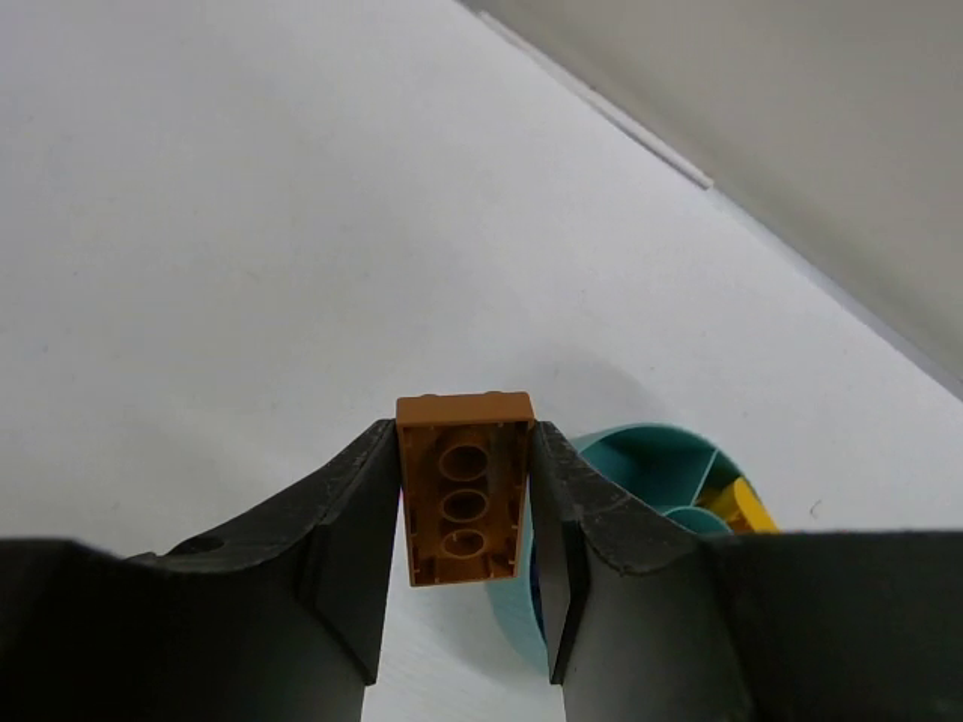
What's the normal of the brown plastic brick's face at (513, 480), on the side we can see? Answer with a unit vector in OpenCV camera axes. (0.09, 0.56, -0.82)
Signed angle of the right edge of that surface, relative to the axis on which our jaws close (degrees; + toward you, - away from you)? -6
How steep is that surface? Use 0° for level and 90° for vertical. 49°
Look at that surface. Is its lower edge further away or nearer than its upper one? further away
